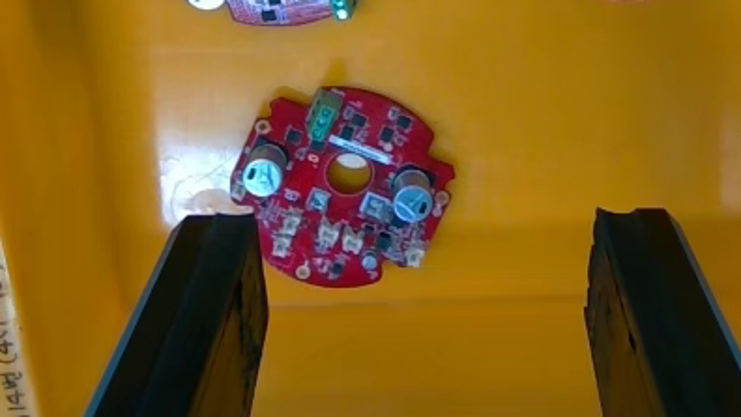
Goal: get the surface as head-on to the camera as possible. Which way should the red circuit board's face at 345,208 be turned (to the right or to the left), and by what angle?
Turn it to the right by 3 deg.
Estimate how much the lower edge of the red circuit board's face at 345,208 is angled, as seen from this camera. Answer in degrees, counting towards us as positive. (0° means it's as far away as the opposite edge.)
-29
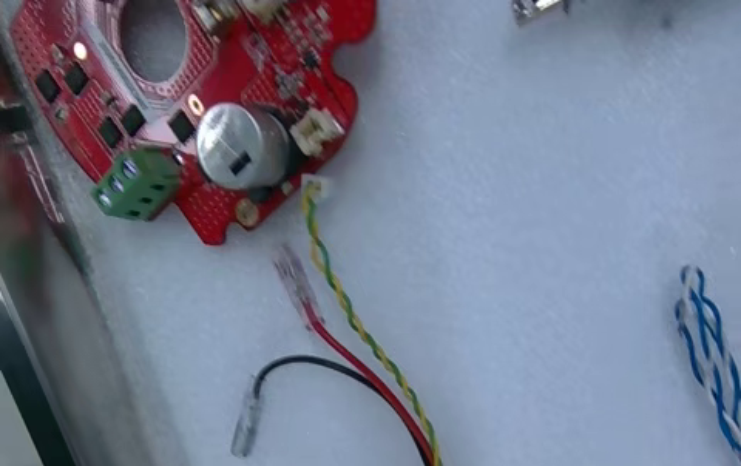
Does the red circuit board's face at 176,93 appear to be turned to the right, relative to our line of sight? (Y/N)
N
